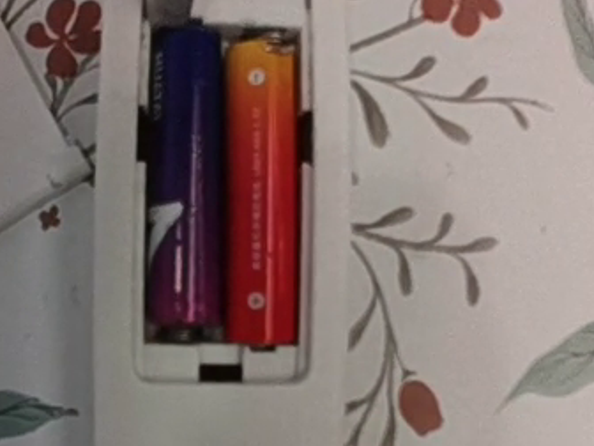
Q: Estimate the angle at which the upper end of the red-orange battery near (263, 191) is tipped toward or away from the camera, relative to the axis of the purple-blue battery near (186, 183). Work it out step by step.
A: Ends: upper (260, 36); lower (263, 346)
Axis, lower to upper (right, down, forward): (0.00, -0.99, 0.10)
Other ends: upper (190, 25); lower (184, 341)
Other axis, lower to upper: (0.01, -0.99, 0.11)
Result: 0 degrees
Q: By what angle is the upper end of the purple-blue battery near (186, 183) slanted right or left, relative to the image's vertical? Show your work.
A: Ends: upper (190, 25); lower (184, 341)
Result: Right by 1 degree
